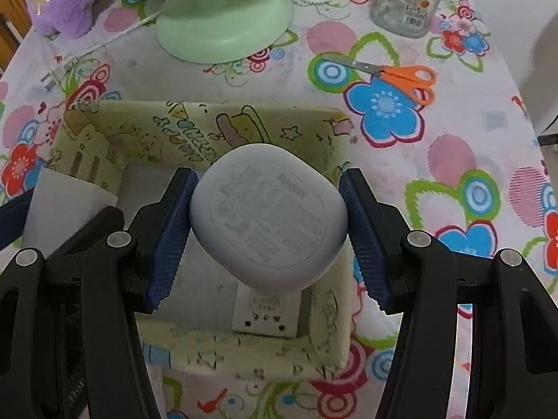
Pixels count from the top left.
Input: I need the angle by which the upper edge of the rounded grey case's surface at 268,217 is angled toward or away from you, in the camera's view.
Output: 10 degrees away.
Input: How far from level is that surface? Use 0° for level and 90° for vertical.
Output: 5 degrees.
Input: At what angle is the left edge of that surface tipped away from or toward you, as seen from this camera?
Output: 2 degrees away.
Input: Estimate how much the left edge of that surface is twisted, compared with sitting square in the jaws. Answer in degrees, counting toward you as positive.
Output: -2
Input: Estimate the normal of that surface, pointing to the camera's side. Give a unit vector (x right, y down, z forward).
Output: (0.00, -0.20, -0.98)
